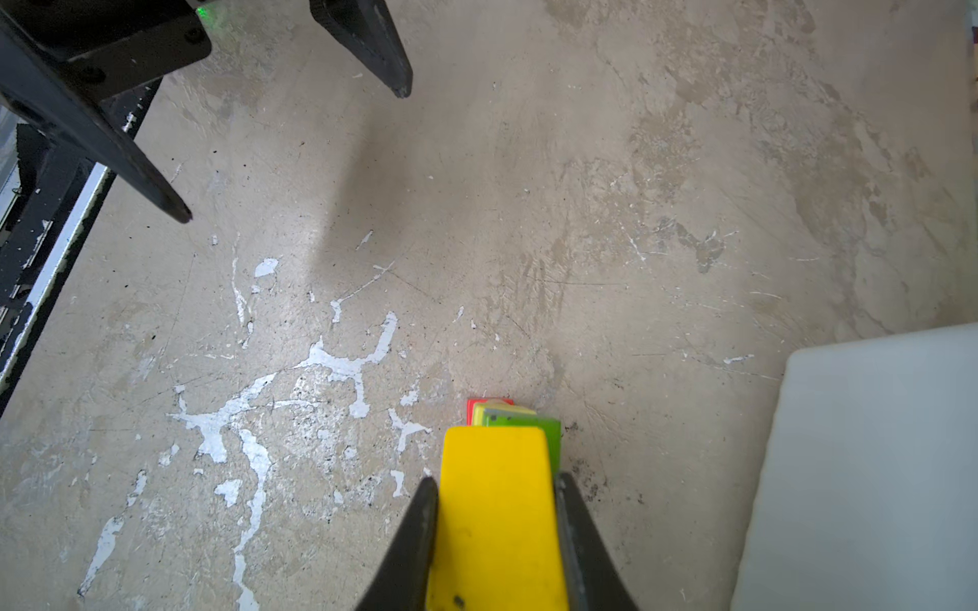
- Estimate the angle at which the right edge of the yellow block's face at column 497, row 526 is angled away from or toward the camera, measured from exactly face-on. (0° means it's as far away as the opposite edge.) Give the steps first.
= Normal (right, down, forward): x=0.01, y=-0.74, z=-0.67
Result: 2° away from the camera
